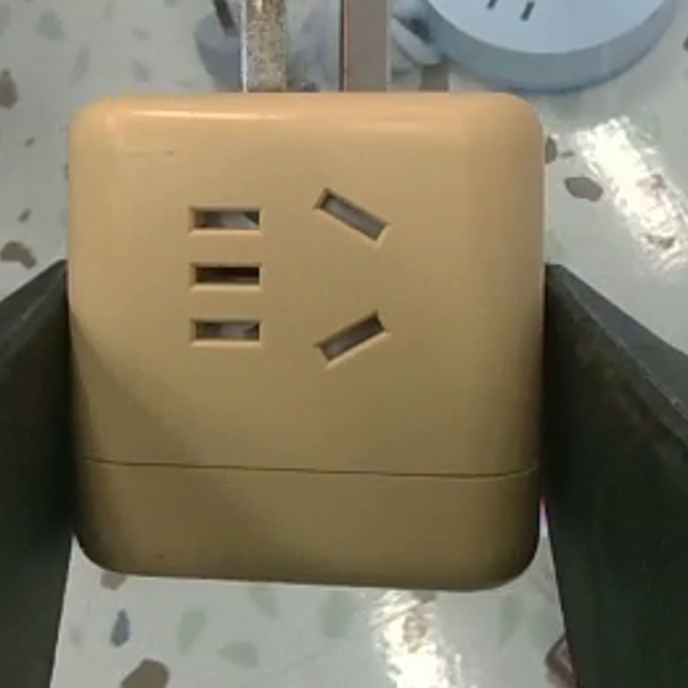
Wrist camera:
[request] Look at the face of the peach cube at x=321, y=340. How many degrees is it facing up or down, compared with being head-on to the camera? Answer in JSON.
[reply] {"direction": "down", "degrees": 10}
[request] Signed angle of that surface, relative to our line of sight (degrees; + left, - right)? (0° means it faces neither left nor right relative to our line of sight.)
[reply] 6
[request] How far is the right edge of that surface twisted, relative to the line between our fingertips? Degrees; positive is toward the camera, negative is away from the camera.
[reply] 5
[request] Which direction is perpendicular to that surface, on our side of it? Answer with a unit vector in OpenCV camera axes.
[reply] x=-0.08, y=0.18, z=-0.98
